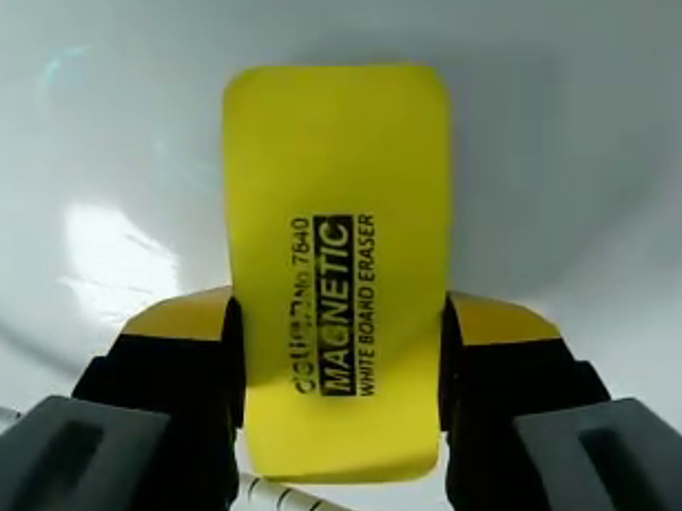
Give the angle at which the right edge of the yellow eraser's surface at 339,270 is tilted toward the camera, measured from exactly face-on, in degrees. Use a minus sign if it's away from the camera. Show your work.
Normal (right, down, forward): [0.00, 0.23, -0.97]
Result: 0

